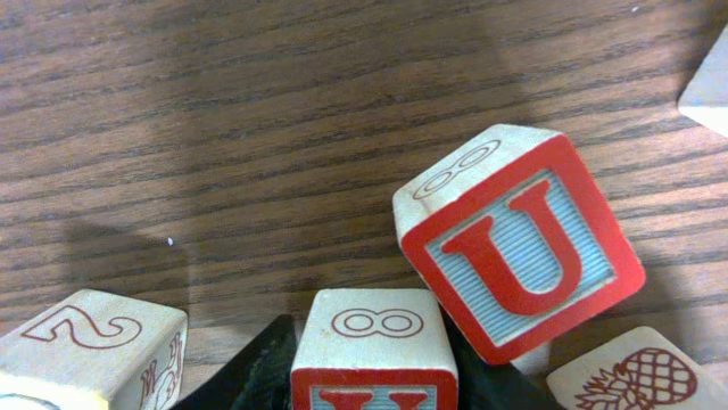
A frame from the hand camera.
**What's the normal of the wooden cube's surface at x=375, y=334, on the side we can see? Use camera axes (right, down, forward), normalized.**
(0.00, -0.96, -0.28)

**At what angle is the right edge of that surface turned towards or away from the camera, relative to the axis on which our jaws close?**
0°.

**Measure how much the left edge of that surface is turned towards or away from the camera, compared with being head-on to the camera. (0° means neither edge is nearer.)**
1° towards the camera.

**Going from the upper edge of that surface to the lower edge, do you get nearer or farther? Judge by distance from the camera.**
Nearer.

